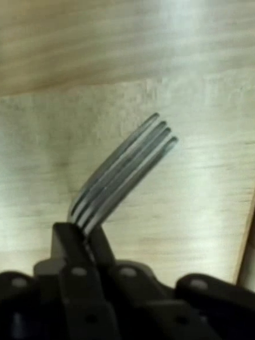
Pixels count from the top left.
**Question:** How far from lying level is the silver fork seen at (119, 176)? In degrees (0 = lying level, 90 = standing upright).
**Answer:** 16°

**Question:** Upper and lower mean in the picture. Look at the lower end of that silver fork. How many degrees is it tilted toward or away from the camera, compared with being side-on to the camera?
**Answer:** 4° toward the camera

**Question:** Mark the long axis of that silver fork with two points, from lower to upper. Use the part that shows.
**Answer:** (74, 226) and (168, 122)

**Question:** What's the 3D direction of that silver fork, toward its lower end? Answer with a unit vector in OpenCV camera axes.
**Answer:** (-0.65, 0.75, -0.09)

